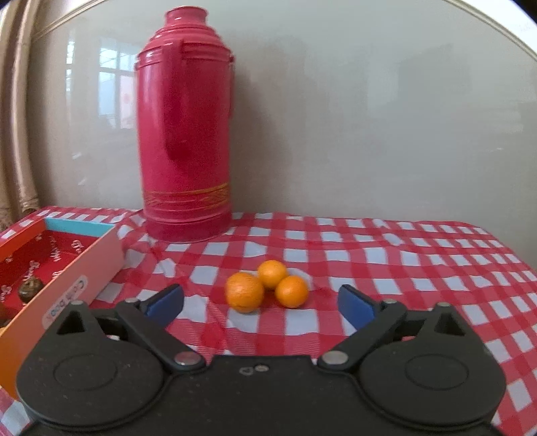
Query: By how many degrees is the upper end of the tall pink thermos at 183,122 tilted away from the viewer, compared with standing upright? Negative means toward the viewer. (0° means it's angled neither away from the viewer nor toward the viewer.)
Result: -2
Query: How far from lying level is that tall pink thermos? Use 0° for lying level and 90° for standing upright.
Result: 88°
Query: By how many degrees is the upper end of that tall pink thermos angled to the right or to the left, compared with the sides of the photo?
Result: 2° left
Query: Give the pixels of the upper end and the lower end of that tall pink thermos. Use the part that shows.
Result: 184,6 and 193,241
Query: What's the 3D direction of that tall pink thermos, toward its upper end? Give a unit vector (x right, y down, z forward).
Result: (0.03, -0.90, -0.43)
